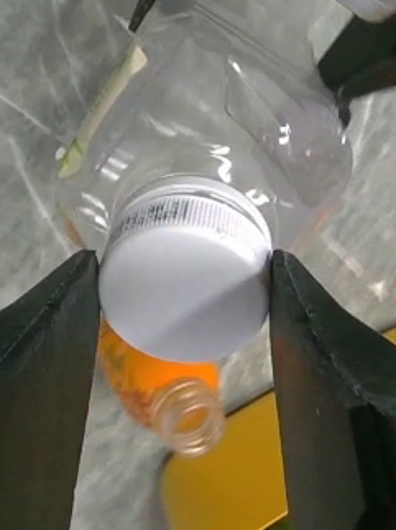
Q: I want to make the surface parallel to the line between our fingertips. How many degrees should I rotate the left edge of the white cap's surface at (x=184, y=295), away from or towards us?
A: 0 degrees
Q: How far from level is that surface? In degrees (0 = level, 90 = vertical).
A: 24 degrees
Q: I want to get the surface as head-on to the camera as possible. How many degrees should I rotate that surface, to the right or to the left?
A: turn it 3 degrees right
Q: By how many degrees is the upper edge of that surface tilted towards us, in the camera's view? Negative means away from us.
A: 34
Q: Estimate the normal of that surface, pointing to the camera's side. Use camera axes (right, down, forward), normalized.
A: (-0.02, 0.52, -0.85)
